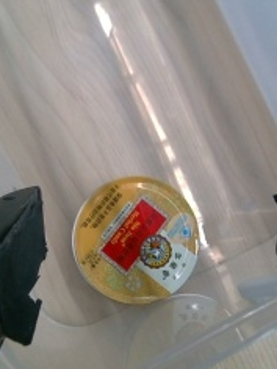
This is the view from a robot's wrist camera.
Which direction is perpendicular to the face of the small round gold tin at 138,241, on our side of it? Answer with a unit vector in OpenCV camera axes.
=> x=0.20, y=-0.18, z=-0.96
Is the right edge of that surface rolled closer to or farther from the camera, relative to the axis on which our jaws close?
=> Farther
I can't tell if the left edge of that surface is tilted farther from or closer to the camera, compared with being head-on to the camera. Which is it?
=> Closer
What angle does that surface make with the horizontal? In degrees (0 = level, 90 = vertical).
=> 1 deg
